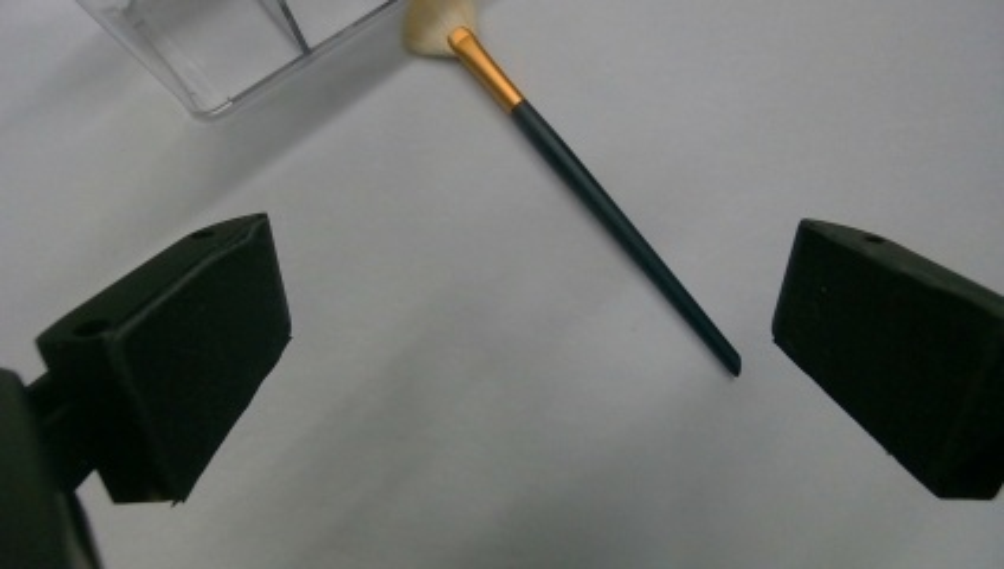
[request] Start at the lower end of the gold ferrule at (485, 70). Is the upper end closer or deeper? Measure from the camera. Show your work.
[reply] Ends: upper (453, 32); lower (515, 106)
Axis, lower to upper (right, down, forward): x=-0.60, y=-0.78, z=0.16
Result: deeper
